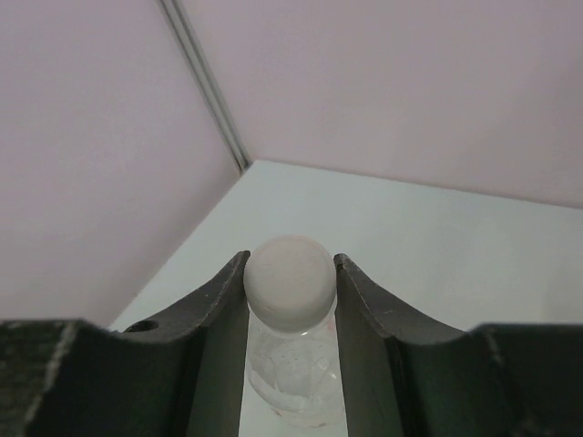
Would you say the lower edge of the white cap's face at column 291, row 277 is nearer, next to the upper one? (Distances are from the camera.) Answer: yes
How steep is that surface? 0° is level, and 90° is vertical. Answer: 18°
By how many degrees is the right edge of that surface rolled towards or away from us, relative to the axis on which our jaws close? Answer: towards us by 3°
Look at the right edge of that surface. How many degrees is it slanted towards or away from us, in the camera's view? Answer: towards us by 4°
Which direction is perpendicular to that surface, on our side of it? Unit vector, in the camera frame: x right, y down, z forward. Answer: (-0.07, -0.54, -0.84)
